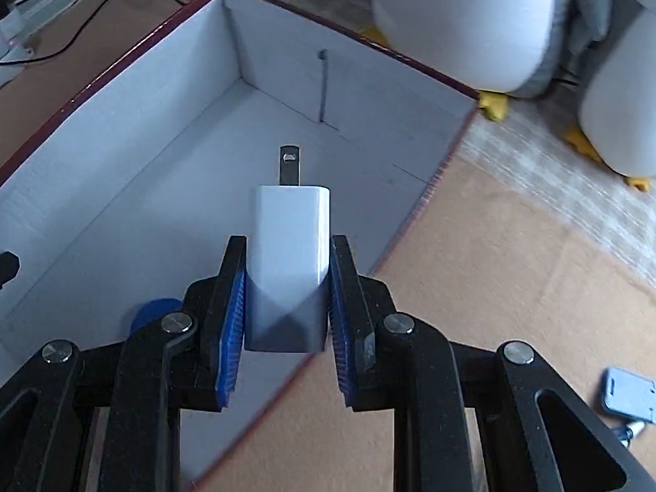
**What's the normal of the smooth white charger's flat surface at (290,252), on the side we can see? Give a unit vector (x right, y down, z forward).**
x=0.11, y=-0.16, z=-0.98

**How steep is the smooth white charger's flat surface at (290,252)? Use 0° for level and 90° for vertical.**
11 degrees

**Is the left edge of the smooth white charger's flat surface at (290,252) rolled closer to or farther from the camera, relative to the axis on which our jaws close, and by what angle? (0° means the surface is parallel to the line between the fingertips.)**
1 degree closer

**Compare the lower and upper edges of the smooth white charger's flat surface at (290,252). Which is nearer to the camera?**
lower

